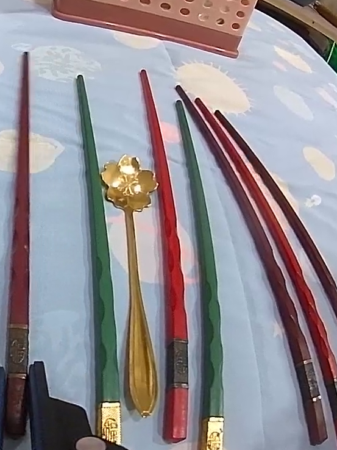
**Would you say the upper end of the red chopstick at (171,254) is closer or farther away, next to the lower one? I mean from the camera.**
farther away

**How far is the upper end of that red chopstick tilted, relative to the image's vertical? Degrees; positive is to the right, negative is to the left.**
-5

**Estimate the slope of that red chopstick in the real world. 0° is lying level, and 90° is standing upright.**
0°

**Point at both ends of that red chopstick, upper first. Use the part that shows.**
(142,70) and (174,441)

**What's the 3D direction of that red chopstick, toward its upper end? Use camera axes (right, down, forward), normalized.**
[-0.08, -0.79, 0.61]

